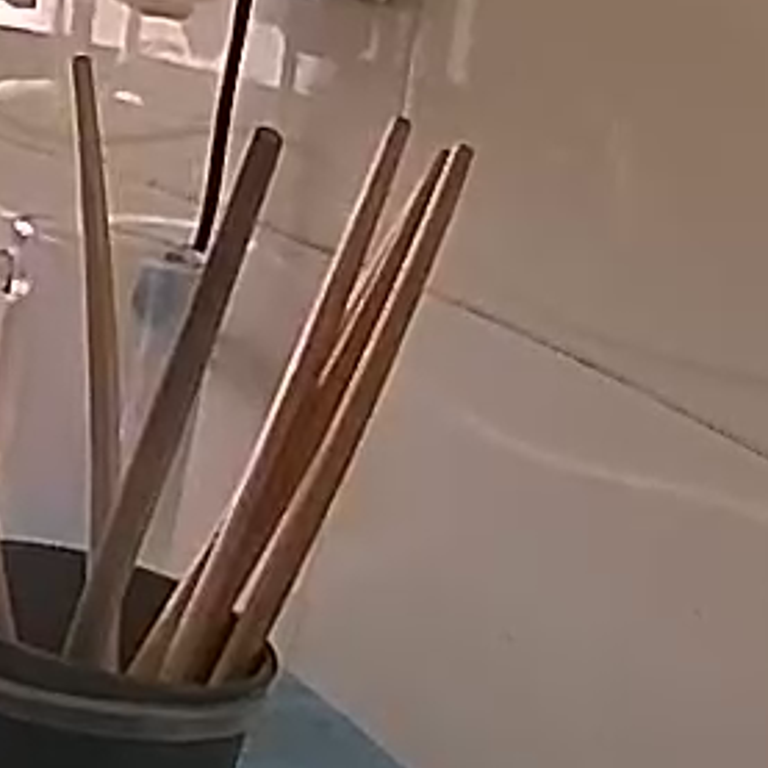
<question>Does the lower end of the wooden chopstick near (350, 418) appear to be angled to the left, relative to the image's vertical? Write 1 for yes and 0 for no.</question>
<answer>1</answer>
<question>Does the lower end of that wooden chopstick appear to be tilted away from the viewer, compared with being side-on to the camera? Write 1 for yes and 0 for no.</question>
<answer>0</answer>
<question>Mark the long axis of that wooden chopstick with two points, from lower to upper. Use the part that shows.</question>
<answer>(225, 689) and (461, 145)</answer>
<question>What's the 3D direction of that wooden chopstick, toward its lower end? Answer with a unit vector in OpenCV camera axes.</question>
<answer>[-0.41, 0.86, -0.31]</answer>
